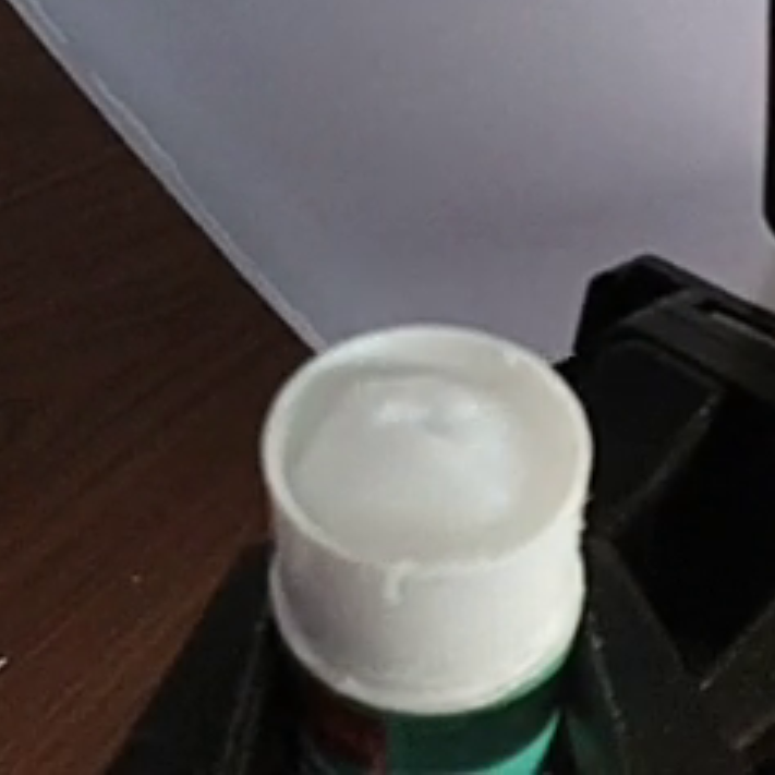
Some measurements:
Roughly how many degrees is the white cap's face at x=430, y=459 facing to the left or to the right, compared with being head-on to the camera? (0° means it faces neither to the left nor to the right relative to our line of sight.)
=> Left by 2°.
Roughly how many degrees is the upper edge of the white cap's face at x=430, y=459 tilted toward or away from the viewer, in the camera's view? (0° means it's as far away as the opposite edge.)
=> Away by 31°.
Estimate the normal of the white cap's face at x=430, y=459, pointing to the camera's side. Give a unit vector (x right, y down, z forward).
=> (-0.06, -0.57, -0.82)
